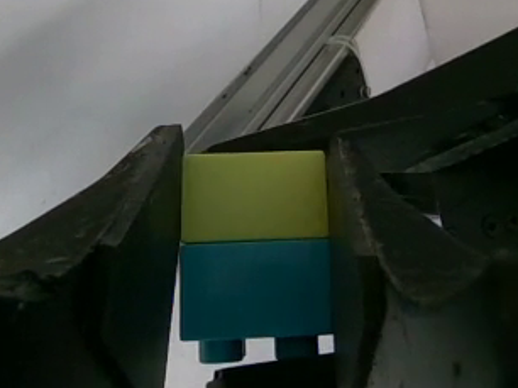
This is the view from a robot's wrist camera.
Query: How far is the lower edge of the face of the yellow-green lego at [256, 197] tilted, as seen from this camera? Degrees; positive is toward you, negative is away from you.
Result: 5
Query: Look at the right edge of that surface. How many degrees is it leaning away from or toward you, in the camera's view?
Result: 3 degrees away.
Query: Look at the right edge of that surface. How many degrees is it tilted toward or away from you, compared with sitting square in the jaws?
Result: 5 degrees away.
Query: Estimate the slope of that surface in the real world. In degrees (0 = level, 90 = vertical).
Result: 55 degrees.
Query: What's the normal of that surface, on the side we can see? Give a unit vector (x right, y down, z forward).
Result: (0.05, -0.09, -0.99)
